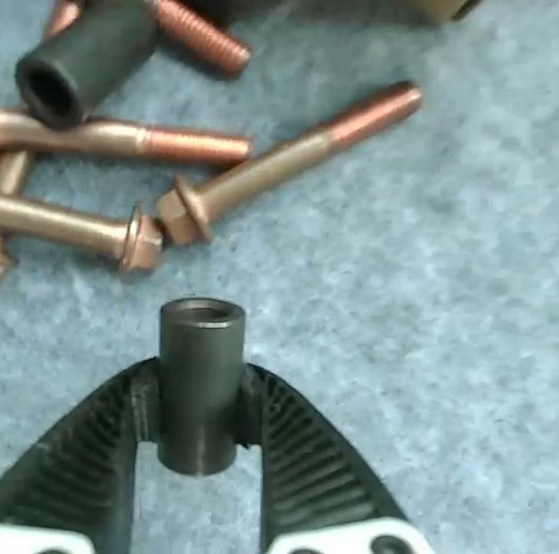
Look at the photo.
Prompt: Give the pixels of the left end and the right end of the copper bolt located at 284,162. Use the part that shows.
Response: 164,226 and 419,90

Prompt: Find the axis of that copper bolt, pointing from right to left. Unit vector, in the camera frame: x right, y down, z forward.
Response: [-0.86, 0.48, -0.18]

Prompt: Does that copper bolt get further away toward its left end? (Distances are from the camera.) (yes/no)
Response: no

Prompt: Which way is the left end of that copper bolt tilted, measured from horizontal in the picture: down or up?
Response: down

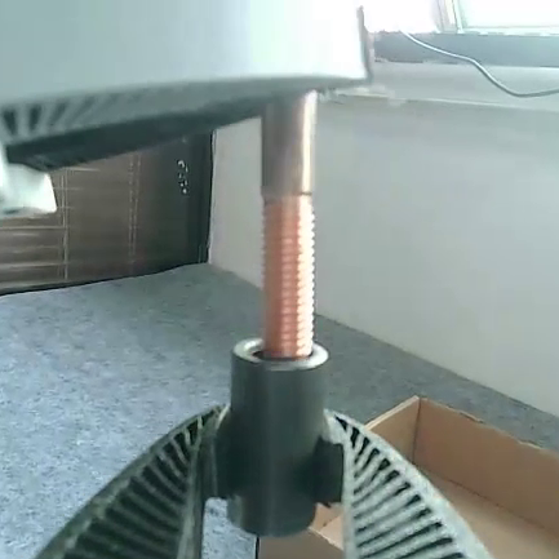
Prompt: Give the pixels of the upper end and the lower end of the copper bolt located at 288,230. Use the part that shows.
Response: 288,93 and 288,358

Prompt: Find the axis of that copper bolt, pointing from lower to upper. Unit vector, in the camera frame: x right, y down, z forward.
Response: [0.00, -0.98, -0.19]

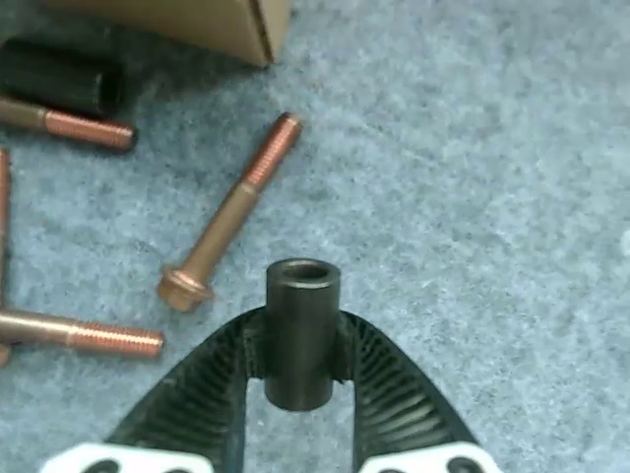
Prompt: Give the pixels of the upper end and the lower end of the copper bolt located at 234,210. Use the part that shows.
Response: 295,116 and 172,307

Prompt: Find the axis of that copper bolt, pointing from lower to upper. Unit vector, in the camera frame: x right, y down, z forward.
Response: [0.53, -0.85, 0.06]

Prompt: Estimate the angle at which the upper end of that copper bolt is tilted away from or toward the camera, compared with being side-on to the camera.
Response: away from the camera by 1 degree

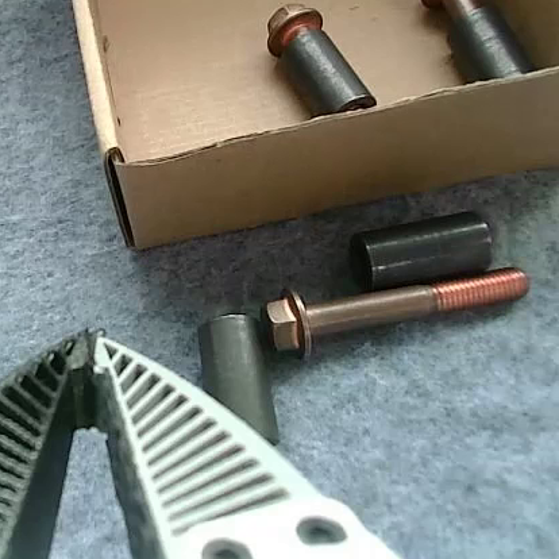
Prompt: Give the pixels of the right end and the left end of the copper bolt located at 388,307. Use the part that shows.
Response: 529,281 and 267,330

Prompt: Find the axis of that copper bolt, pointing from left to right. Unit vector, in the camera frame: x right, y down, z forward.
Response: [0.94, -0.18, 0.28]

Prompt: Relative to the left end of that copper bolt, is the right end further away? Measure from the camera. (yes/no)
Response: yes

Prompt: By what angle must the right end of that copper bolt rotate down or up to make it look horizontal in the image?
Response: turn it down by 11 degrees

